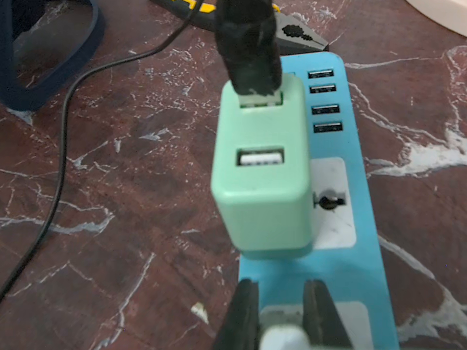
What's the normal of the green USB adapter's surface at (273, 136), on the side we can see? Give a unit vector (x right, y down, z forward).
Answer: x=-0.21, y=-0.40, z=-0.89
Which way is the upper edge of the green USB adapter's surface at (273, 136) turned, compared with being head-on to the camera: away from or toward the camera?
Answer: away from the camera
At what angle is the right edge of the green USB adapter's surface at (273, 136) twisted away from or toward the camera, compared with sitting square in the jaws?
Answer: 5 deg toward the camera
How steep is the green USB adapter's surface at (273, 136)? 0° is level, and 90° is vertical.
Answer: 6 deg
